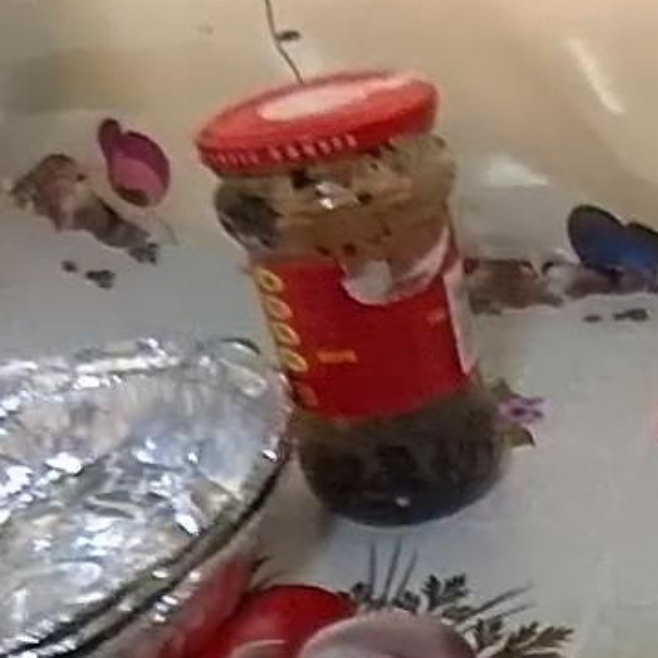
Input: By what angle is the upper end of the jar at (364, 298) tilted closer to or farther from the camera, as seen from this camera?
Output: closer by 25°
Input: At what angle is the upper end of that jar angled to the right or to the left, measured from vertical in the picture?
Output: left by 15°
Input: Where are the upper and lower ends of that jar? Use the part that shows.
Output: (303, 80) and (421, 521)
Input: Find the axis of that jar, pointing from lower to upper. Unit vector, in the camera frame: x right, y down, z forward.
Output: [-0.24, -0.87, -0.42]
